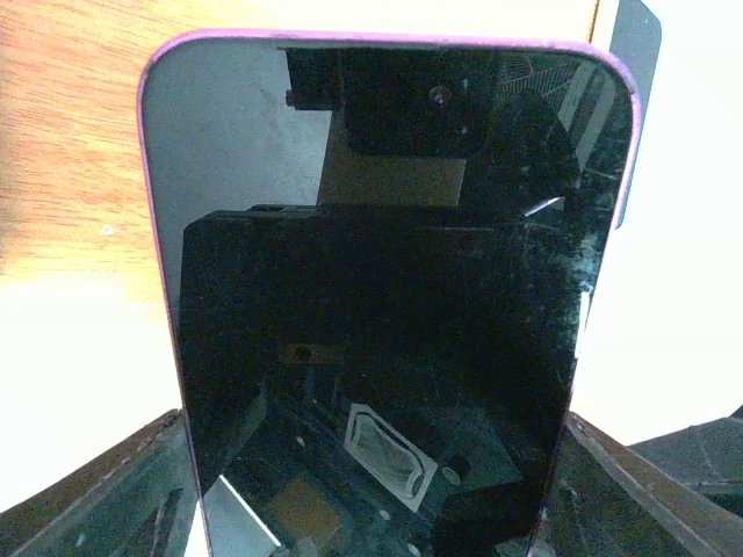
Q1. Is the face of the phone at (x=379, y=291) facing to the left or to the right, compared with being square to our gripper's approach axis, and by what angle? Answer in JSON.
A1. {"direction": "left", "degrees": 3}

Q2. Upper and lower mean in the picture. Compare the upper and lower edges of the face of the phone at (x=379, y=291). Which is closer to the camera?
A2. the upper edge

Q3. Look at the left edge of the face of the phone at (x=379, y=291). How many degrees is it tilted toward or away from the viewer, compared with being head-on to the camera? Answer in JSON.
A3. {"direction": "away", "degrees": 2}

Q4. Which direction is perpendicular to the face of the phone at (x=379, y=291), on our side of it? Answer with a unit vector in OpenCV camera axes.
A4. (-0.06, 0.31, -0.95)

